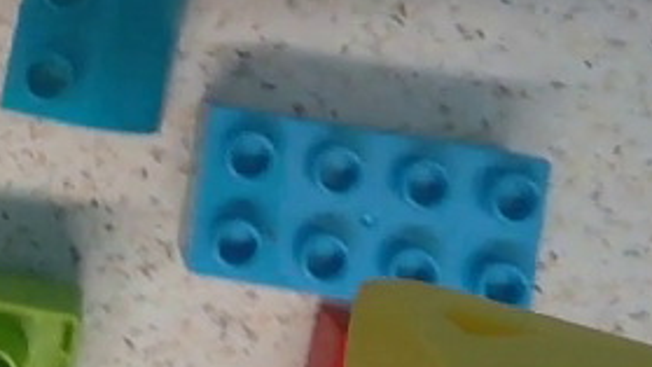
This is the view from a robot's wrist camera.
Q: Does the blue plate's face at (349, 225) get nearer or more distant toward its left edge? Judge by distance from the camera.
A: nearer
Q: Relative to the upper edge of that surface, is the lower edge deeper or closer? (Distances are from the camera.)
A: deeper
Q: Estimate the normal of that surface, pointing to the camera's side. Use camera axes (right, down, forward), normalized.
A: x=0.21, y=0.15, z=-0.97
